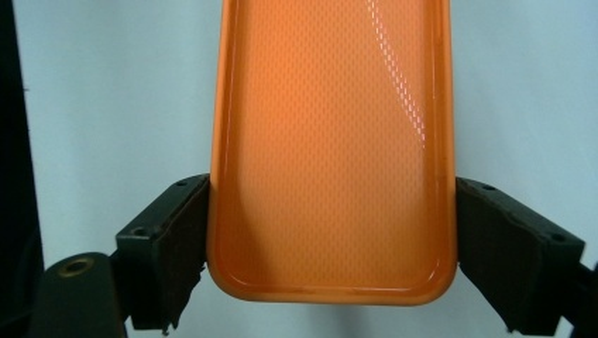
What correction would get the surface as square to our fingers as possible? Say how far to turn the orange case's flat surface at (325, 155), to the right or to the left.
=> turn it 2° right
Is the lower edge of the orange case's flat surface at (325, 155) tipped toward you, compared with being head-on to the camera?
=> yep
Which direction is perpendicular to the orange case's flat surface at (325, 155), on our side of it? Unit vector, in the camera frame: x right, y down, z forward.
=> x=-0.02, y=-0.16, z=-0.99
